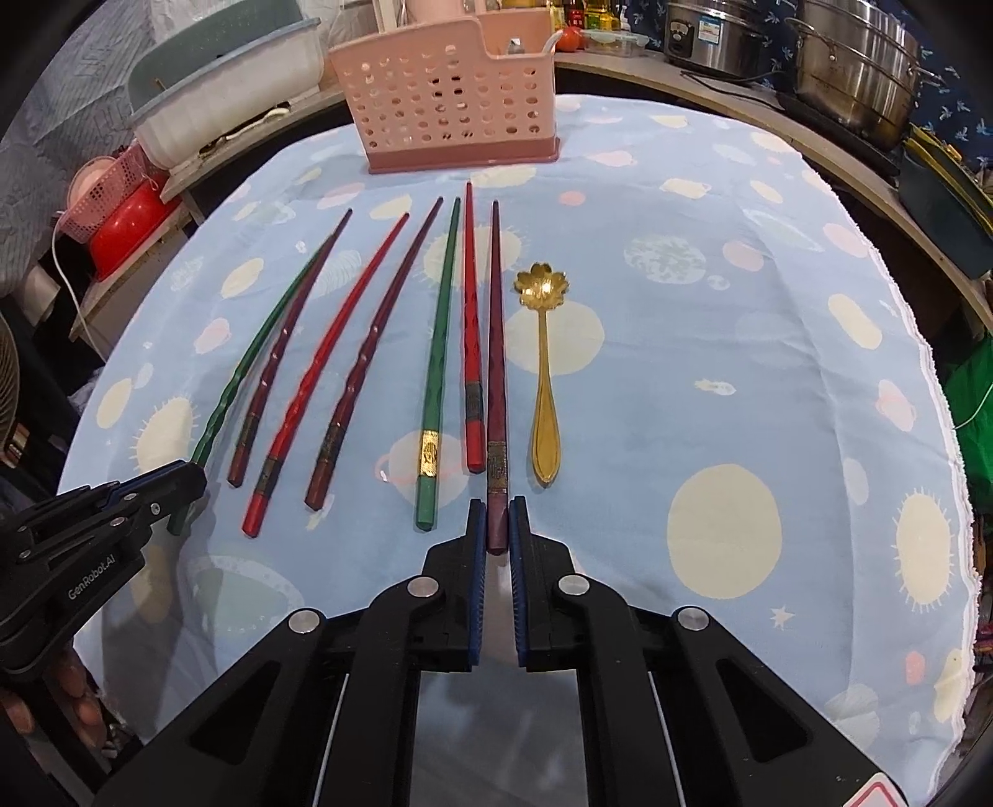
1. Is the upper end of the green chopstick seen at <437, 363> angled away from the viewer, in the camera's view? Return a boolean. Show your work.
Ends: upper <458, 198>; lower <425, 530>
Axis, lower to upper (right, down, forward): (-0.01, -0.85, 0.53)
Result: True
